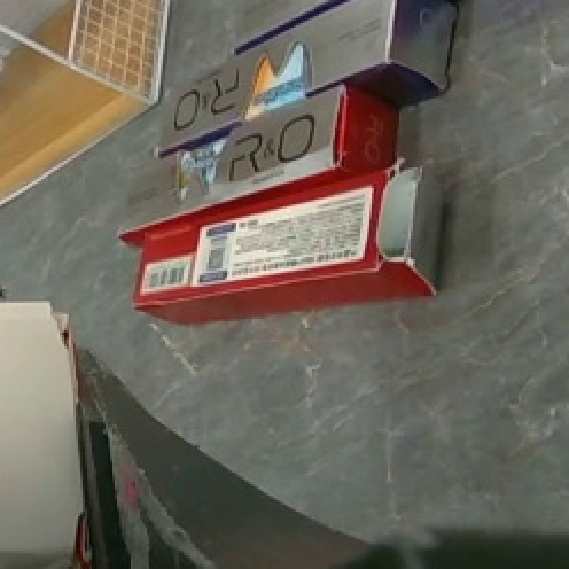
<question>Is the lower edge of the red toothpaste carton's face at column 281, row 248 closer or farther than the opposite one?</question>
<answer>closer</answer>
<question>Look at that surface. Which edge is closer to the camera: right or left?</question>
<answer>right</answer>
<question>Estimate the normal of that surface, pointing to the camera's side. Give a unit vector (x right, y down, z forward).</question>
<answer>[-0.69, -0.30, -0.65]</answer>
